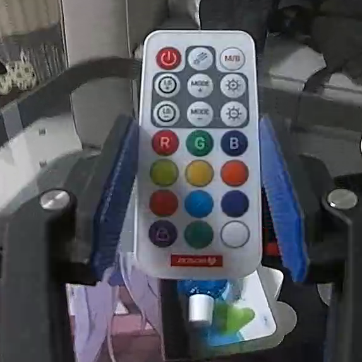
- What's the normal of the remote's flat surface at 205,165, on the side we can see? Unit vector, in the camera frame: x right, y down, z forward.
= (-0.05, -0.05, -1.00)
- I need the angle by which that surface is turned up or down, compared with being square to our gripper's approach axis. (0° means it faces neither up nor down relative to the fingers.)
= up by 41 degrees
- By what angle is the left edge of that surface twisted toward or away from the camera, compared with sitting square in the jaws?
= away by 1 degree
